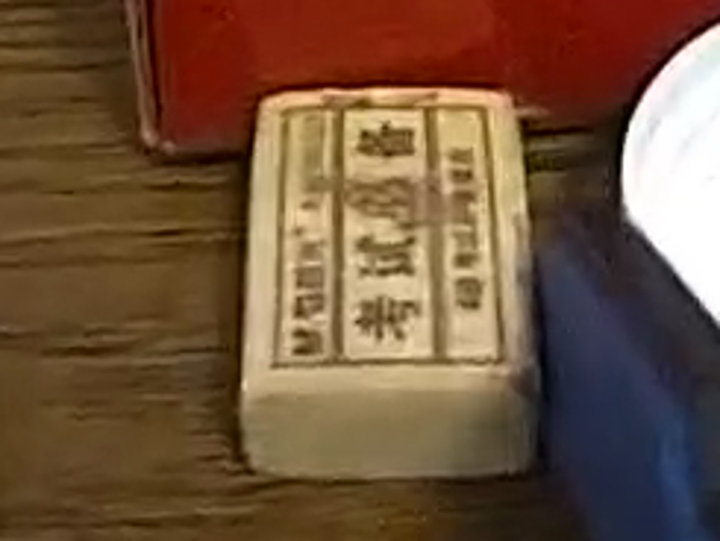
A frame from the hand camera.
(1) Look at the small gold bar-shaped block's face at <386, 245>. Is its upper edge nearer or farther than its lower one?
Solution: Farther
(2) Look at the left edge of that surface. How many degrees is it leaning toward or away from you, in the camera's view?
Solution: 5 deg away from me
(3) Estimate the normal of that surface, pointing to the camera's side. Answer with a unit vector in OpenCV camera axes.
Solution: (-0.07, -0.62, -0.79)
